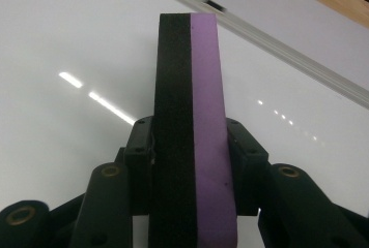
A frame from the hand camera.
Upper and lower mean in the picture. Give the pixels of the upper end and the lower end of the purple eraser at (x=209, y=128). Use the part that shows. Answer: (x=201, y=12) and (x=217, y=247)
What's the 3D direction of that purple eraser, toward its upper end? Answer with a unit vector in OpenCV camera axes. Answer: (-0.02, -0.93, 0.38)
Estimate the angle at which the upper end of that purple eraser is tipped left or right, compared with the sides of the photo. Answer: Left by 4 degrees
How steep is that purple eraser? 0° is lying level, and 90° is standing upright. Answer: 2 degrees
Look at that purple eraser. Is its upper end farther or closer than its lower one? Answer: Farther
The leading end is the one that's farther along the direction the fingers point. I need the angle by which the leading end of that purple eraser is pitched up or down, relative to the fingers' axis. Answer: Up by 50 degrees
